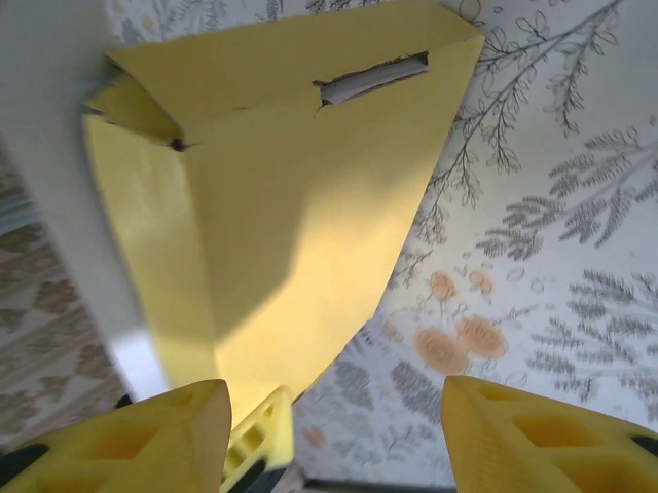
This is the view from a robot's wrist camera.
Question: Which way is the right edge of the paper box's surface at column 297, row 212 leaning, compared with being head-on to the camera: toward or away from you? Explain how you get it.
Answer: Normal (right, down, forward): (0.74, 0.53, -0.42)
Result: away

